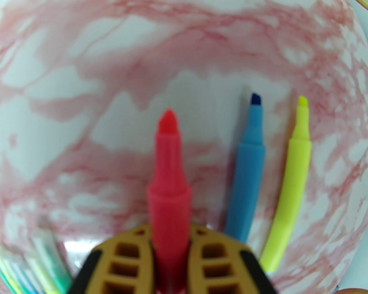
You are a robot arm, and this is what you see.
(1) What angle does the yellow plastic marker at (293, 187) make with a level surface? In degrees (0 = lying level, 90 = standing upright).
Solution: 2°.
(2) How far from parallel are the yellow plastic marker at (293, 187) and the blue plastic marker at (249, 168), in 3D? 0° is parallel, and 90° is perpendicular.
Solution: 1°.
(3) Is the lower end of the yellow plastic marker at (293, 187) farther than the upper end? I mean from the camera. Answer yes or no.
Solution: Yes.
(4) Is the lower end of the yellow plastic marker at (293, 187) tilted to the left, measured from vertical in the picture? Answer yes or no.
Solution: Yes.
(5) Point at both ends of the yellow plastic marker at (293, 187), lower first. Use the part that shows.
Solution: (264, 273) and (302, 96)
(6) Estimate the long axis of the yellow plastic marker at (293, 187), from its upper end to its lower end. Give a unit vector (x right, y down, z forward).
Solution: [-0.10, 0.99, 0.07]
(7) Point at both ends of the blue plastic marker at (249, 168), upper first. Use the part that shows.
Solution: (255, 93) and (234, 242)
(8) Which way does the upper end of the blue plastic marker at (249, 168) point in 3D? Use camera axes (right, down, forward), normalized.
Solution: [0.09, -0.99, -0.05]
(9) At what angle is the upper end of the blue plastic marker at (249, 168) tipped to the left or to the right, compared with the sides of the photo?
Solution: 8° to the right.
